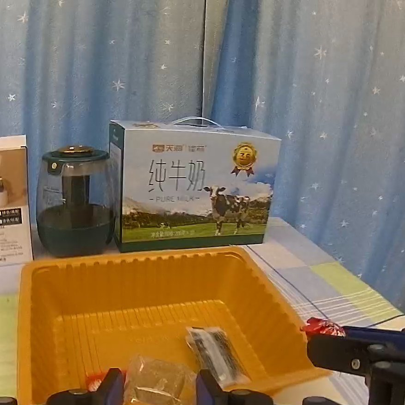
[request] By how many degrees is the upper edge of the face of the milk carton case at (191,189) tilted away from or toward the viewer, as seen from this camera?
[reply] 17 degrees toward
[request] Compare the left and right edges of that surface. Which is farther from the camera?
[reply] Right
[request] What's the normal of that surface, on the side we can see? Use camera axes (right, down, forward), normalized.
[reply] (0.40, 0.30, -0.86)
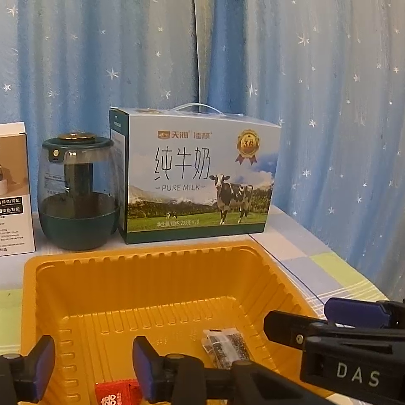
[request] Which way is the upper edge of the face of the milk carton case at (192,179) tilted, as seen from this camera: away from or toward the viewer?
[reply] Toward
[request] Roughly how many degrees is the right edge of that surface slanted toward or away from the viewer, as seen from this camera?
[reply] 27 degrees away
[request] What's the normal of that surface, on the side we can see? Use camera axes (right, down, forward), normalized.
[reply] (0.45, 0.34, -0.83)
